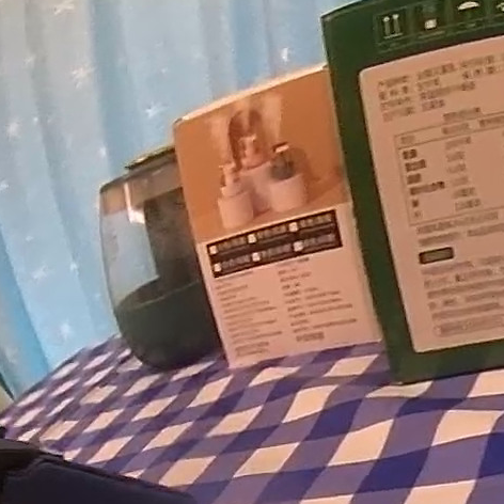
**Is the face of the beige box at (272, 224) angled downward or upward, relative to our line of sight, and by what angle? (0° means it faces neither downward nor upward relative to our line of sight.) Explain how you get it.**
Normal (right, down, forward): (-0.58, 0.27, -0.77)
Result: Down by 17°

